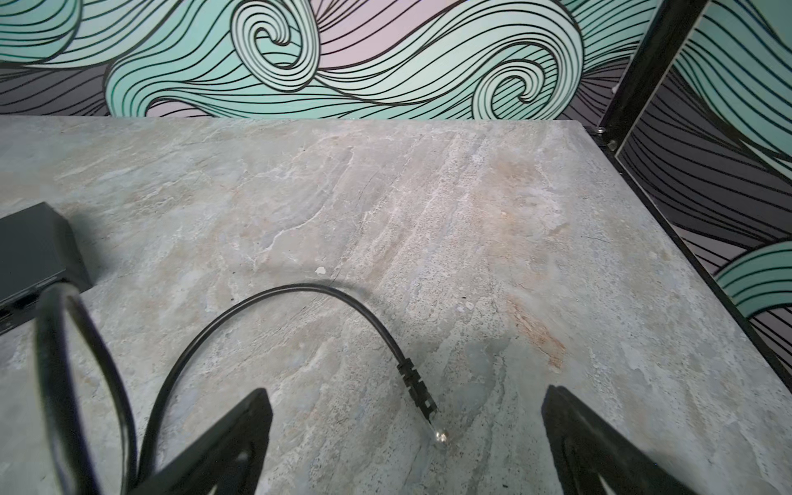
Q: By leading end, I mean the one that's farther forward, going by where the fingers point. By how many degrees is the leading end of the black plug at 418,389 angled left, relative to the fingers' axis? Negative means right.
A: 35
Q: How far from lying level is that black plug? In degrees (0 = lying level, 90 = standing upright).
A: 6 deg.
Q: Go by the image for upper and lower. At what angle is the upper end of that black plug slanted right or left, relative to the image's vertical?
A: 29 deg left.
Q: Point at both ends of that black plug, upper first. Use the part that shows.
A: 402,362 and 434,419
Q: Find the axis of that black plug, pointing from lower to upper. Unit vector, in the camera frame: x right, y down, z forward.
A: (-0.52, -0.70, 0.49)
